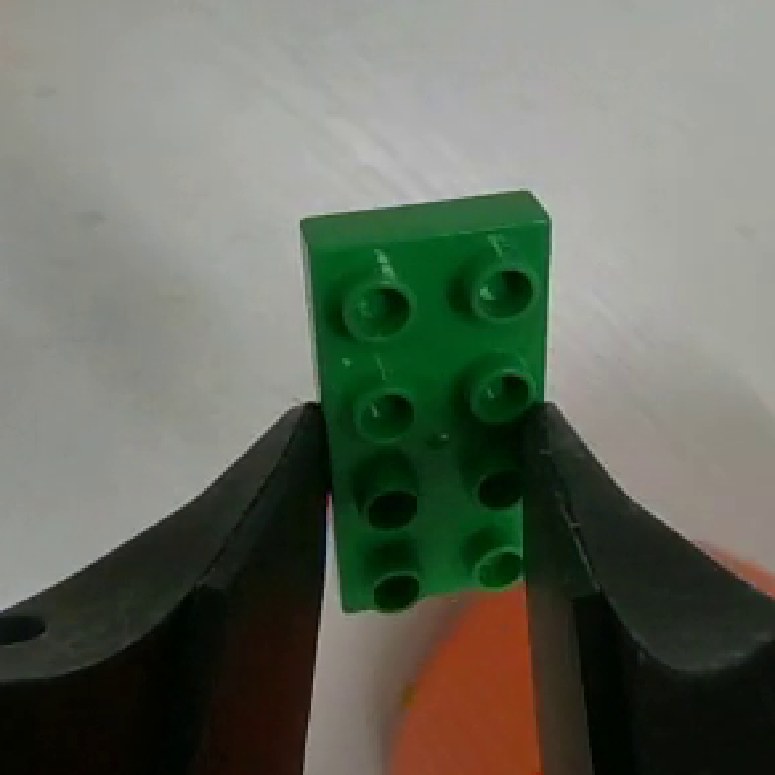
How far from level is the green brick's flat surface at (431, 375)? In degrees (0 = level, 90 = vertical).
20 deg.
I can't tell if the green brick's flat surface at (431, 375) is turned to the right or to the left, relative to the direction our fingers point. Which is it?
To the right.
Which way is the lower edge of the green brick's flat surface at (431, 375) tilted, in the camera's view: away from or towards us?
Away from us.
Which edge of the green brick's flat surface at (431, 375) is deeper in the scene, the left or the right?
The right edge.
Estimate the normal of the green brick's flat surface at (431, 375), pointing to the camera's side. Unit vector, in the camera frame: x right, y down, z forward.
[0.26, 0.50, -0.82]
